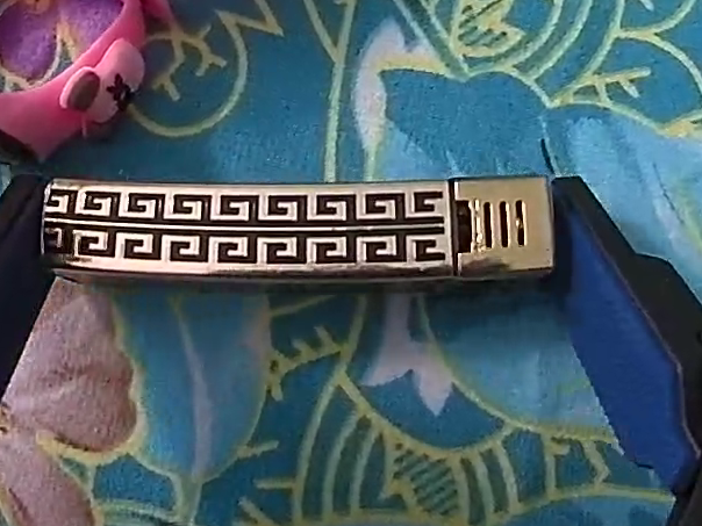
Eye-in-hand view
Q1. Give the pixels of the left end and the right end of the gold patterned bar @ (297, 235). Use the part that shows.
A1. (42, 226) and (552, 223)

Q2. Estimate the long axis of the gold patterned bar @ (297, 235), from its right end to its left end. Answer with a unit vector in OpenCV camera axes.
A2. [-1.00, 0.02, -0.02]

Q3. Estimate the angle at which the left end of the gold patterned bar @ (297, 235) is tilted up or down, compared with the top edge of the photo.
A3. 0°

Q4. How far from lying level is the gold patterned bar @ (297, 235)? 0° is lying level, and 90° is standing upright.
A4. 2°

